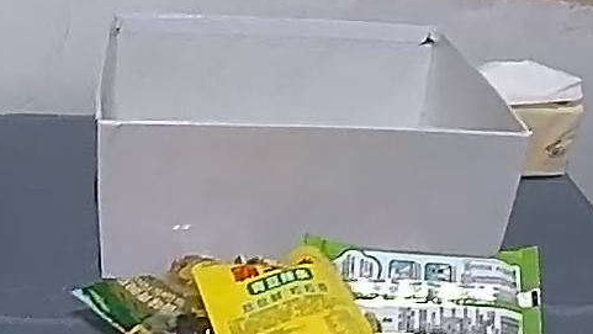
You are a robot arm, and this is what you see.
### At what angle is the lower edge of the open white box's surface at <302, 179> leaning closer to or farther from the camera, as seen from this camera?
32 degrees farther from the camera

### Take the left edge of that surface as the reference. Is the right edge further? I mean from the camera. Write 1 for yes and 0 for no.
1

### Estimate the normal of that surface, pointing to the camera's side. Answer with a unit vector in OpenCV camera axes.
x=0.16, y=0.51, z=-0.85

